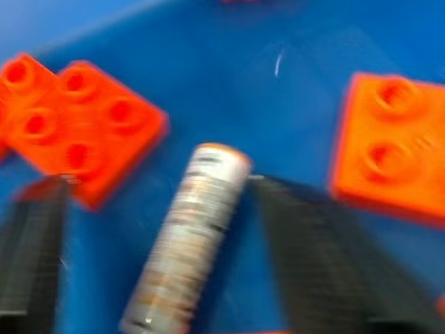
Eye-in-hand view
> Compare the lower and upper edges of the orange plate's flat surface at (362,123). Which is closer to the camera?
the lower edge
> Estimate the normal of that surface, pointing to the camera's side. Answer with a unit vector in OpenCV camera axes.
x=0.04, y=-0.42, z=-0.91
